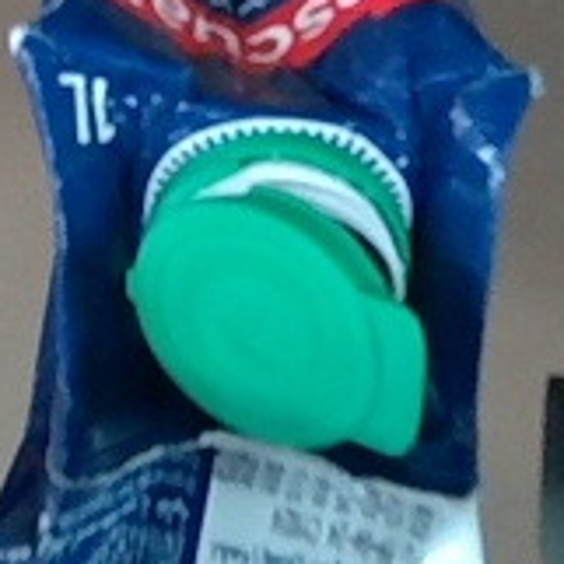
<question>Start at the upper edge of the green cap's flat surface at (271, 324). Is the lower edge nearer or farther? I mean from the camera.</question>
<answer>farther</answer>
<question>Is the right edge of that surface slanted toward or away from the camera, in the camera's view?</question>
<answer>toward</answer>
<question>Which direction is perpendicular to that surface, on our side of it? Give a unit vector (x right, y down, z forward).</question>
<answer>x=-0.27, y=0.55, z=-0.79</answer>
